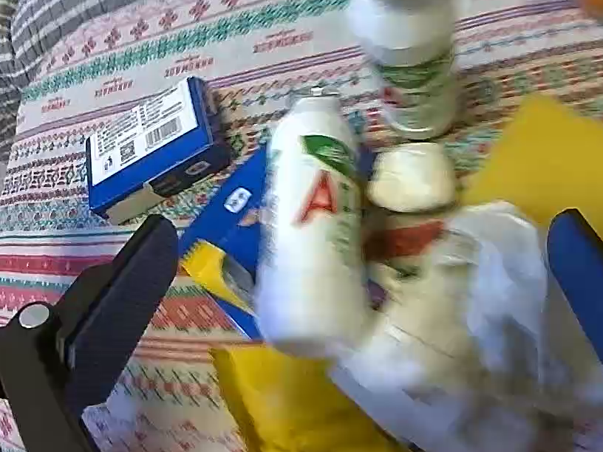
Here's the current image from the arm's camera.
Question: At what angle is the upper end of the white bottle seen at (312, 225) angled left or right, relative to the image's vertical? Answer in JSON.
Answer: {"direction": "right", "degrees": 1}

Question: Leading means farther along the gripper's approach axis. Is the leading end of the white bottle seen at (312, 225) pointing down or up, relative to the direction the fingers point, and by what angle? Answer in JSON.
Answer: {"direction": "up", "degrees": 32}

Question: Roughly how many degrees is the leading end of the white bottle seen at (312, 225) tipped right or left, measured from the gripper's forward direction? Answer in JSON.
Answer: {"direction": "left", "degrees": 2}

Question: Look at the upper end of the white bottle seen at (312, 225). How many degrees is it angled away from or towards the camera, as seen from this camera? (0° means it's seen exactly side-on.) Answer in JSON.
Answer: {"direction": "away", "degrees": 29}

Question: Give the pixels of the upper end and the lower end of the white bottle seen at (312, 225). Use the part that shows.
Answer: (317, 90) and (310, 358)

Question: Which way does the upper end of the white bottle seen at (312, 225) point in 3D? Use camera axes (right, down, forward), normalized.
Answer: [0.04, -0.89, 0.45]

